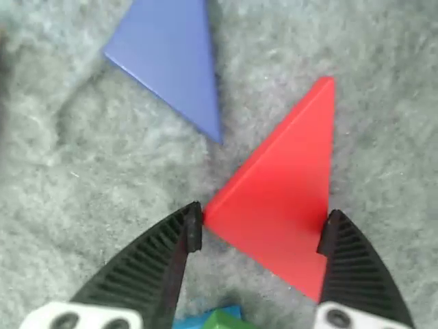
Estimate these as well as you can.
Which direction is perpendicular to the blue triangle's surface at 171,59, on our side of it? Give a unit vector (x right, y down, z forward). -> [0.01, 0.30, -0.96]
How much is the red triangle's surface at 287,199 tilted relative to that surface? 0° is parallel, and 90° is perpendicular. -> 2 degrees.
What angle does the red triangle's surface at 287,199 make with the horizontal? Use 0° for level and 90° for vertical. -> 1 degree.
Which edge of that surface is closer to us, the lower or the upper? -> The upper edge.
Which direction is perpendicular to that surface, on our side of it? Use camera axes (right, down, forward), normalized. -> [0.04, 0.30, -0.95]
